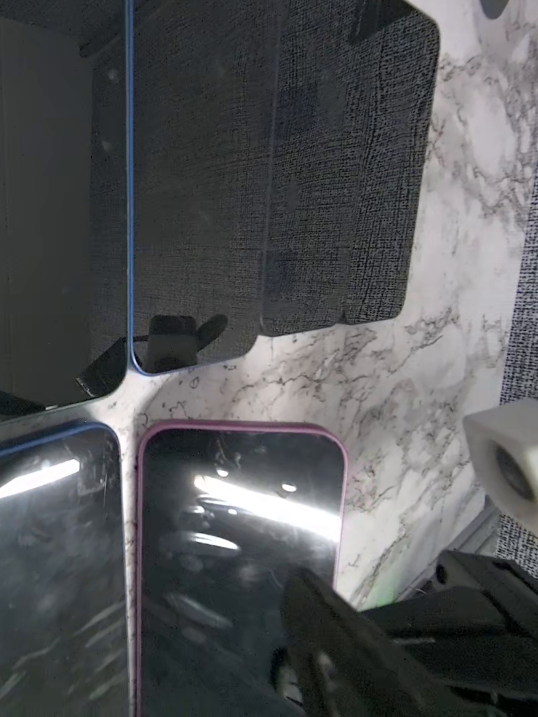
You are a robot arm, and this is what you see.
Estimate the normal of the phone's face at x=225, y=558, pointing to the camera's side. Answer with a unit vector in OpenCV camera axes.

x=0.56, y=0.16, z=-0.81

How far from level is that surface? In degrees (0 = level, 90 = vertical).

23 degrees

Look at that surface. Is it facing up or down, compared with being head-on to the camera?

Down

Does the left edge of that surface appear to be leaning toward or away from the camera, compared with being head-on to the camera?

Toward the camera

